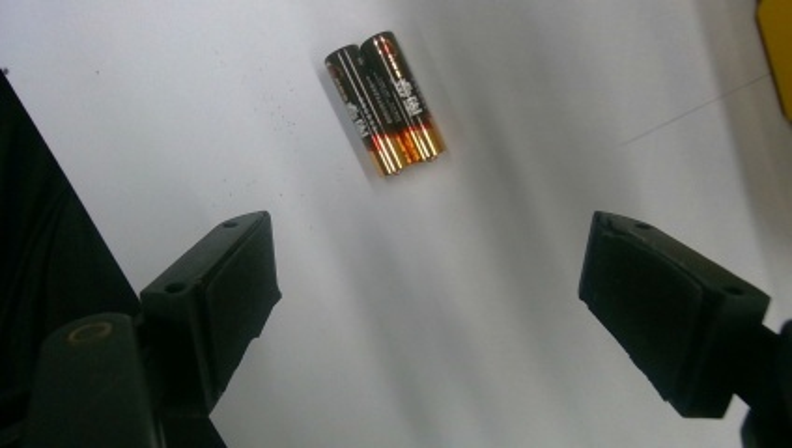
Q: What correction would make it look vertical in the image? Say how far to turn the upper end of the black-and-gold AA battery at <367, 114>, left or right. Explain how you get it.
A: Ends: upper <335, 52>; lower <396, 172>
Result: Turn it 27° right.
